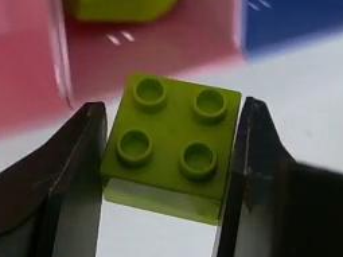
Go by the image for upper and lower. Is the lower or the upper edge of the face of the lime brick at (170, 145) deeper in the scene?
the upper edge

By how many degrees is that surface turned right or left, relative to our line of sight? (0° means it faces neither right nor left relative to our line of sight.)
2° right

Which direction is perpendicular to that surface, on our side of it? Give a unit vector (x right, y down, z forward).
x=0.04, y=-0.43, z=-0.90

